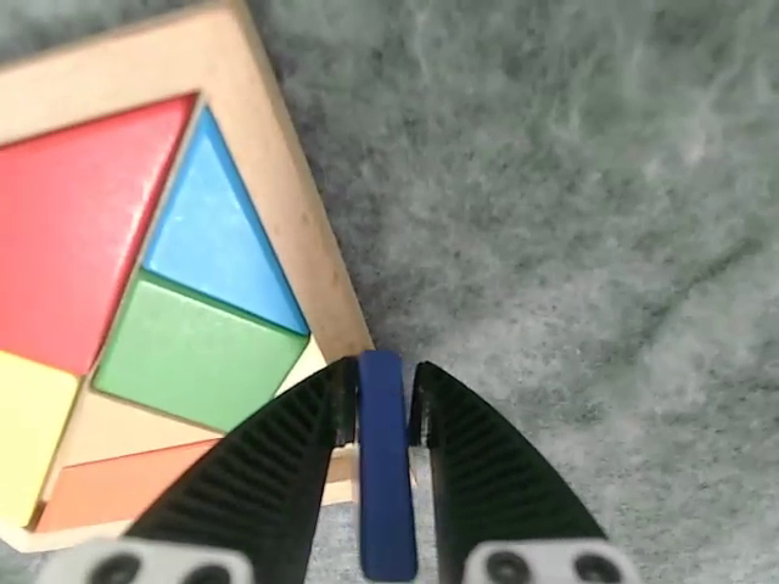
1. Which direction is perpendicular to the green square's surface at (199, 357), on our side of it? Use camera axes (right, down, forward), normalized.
x=0.03, y=0.60, z=-0.80
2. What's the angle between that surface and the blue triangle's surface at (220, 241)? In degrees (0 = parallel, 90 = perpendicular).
3°
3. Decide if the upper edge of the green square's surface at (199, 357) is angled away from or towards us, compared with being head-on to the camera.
towards
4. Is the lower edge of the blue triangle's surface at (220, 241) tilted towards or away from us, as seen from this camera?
away
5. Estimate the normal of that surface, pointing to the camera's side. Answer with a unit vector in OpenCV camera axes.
x=0.02, y=0.64, z=-0.77
